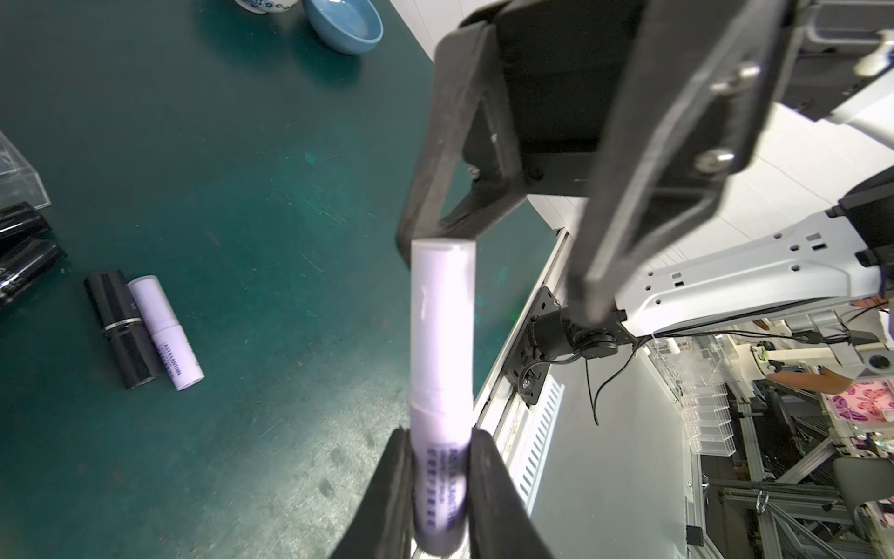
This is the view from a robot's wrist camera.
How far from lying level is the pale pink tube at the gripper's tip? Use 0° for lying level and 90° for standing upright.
25 degrees
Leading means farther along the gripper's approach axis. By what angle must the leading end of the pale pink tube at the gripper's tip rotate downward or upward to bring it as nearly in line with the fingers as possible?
turn it down by 67 degrees
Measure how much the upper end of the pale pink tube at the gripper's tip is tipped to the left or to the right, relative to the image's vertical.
0 degrees
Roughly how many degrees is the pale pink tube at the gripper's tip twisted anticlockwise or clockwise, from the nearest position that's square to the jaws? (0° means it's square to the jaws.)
clockwise by 1 degree
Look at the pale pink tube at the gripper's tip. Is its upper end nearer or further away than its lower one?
nearer
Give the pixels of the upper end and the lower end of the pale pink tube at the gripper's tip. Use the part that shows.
(x=441, y=239) and (x=438, y=555)
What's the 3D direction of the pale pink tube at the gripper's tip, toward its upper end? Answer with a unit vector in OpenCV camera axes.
(0.01, -1.00, -0.10)
